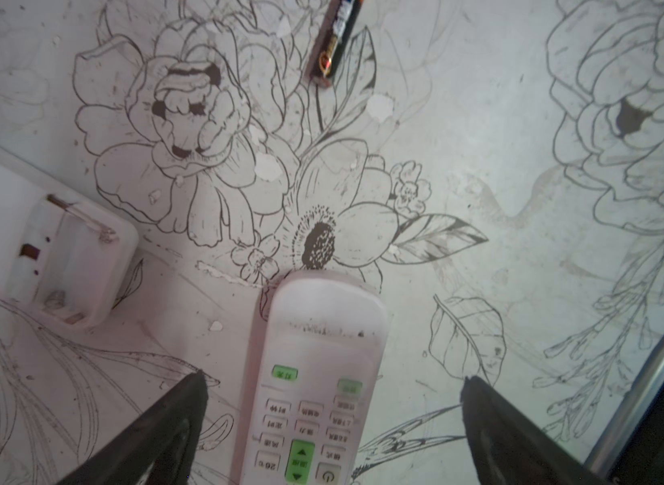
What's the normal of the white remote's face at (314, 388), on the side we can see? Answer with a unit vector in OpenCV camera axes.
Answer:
x=0.02, y=0.19, z=-0.98
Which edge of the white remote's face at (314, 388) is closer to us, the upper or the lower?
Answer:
The upper edge.
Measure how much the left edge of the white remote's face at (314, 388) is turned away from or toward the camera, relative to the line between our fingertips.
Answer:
0°.
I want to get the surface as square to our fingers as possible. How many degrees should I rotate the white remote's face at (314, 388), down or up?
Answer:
Turn it down by 17°.
